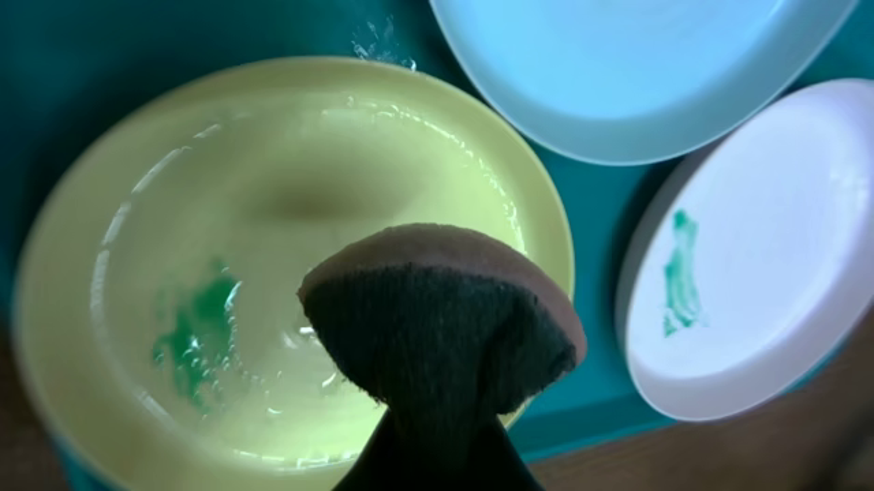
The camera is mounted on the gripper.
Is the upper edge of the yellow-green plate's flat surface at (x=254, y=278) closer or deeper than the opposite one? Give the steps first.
Normal (right, down, forward): [0.30, 0.38, -0.87]
Result: Closer
